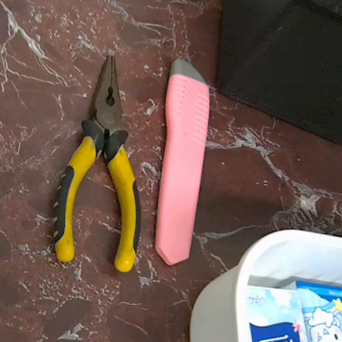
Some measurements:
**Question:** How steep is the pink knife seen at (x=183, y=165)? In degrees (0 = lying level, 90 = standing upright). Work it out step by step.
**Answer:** Ends: upper (x=193, y=59); lower (x=173, y=265)
Axis, lower to upper (right, down, forward): [0.09, -0.86, 0.50]
Up: [0.50, -0.45, -0.74]
Result: 4°

